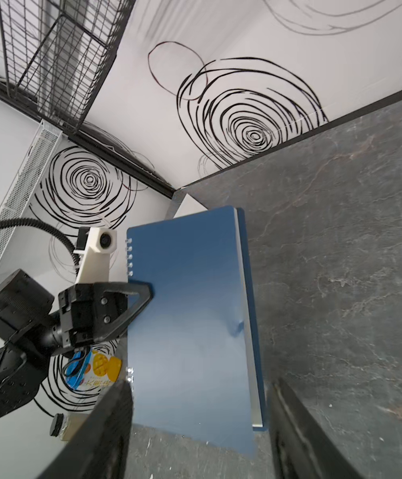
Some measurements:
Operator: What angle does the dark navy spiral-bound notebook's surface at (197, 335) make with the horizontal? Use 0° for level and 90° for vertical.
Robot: 34 deg
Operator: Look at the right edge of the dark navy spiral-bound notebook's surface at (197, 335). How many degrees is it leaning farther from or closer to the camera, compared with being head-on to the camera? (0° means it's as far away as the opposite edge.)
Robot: closer by 29 deg
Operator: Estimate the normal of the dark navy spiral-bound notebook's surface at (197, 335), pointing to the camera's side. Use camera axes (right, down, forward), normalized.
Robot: x=-0.47, y=-0.11, z=-0.88
